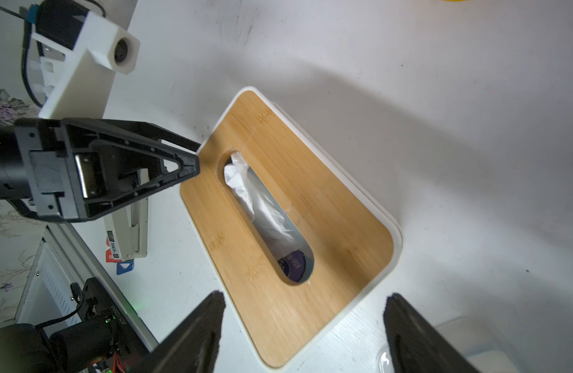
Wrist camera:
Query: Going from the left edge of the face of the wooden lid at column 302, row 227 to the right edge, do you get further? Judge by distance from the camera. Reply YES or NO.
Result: NO
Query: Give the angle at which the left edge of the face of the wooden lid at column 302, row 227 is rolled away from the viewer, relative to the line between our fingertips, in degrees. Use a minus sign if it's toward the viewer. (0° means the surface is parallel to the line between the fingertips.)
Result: 23
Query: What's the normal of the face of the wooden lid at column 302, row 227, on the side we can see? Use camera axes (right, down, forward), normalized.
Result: x=-0.45, y=-0.09, z=-0.89
